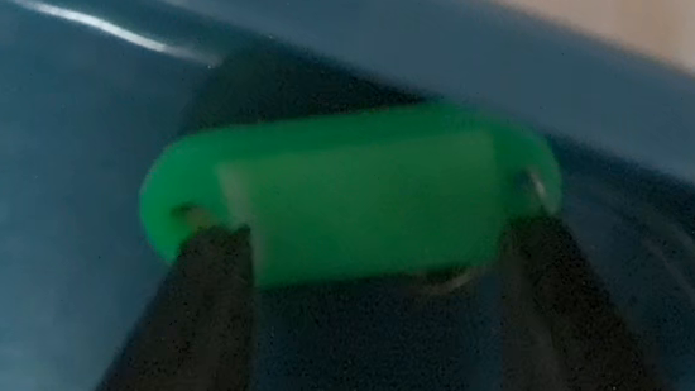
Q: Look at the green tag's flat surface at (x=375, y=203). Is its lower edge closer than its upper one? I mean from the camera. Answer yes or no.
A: No
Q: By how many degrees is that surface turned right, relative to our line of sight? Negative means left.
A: -4
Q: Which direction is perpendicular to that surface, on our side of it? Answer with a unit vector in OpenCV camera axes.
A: (-0.08, 0.48, -0.87)
